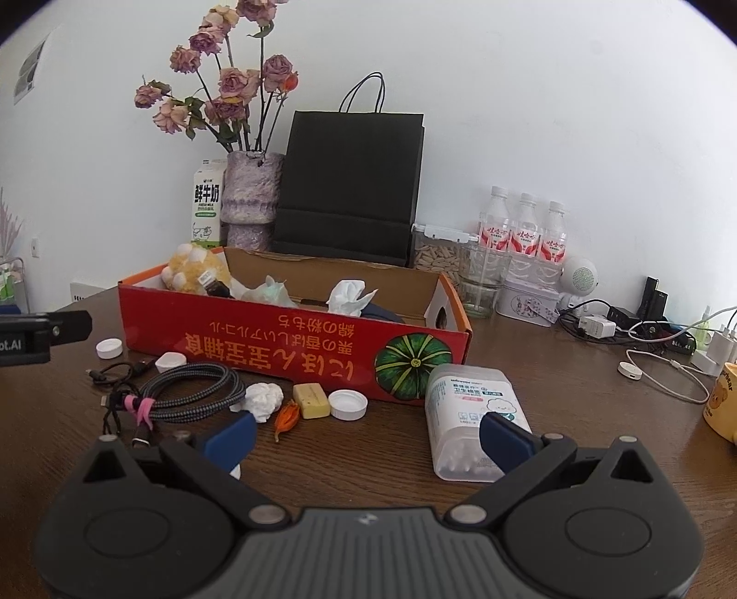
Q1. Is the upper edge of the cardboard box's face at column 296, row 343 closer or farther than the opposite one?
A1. Closer

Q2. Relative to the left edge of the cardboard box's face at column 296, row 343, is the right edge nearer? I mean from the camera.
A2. Yes

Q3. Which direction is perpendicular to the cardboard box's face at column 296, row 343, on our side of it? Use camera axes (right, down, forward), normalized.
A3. [-0.11, 0.32, -0.94]

